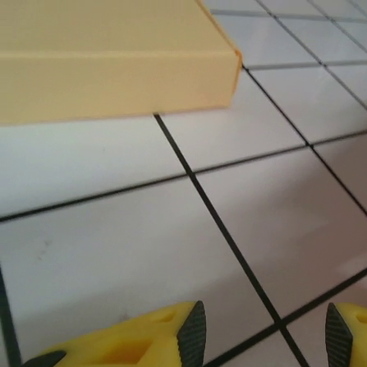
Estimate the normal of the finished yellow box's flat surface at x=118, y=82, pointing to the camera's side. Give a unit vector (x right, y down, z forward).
[0.35, 0.69, -0.63]
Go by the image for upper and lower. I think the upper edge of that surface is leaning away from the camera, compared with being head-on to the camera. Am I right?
Nope
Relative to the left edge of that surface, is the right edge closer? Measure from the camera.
Nope
